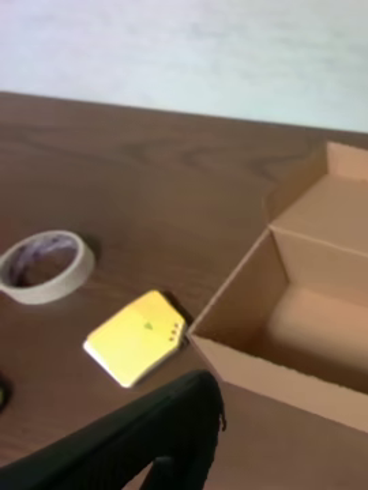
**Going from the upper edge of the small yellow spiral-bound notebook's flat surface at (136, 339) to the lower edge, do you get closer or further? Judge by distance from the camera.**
Closer

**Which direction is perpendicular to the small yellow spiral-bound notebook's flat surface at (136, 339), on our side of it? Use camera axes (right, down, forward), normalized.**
[-0.37, -0.58, -0.73]

